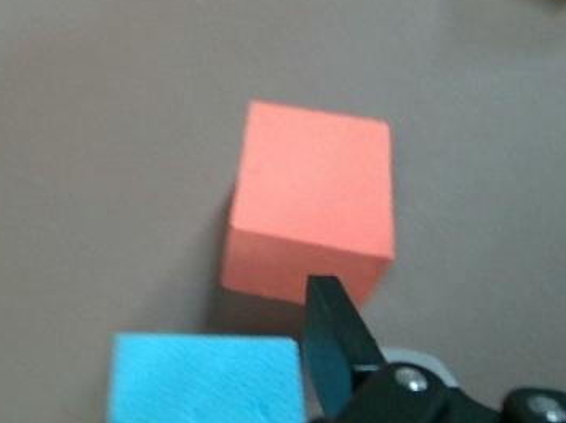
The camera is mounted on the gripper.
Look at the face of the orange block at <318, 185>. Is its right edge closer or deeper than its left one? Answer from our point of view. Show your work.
Normal (right, down, forward): x=0.13, y=-0.48, z=-0.87
Result: Deeper

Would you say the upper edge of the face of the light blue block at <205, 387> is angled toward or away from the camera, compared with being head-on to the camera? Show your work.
Normal (right, down, forward): x=0.12, y=-0.50, z=-0.86
Result: Away

